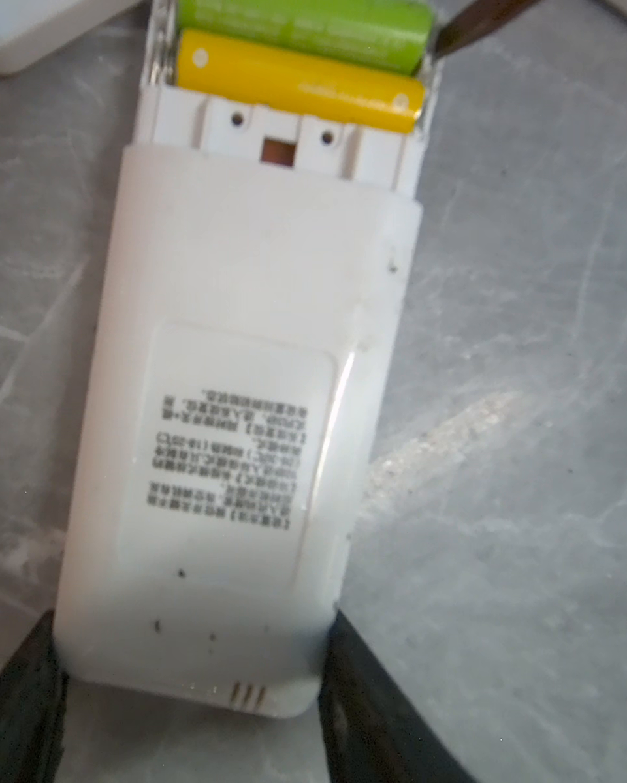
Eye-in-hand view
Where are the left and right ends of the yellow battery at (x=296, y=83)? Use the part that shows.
(x=177, y=58) and (x=420, y=109)

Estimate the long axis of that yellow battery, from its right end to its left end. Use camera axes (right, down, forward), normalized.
(-0.95, -0.20, -0.25)

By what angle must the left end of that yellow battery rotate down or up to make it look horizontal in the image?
turn it down by 12 degrees

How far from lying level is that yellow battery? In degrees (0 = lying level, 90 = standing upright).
2 degrees

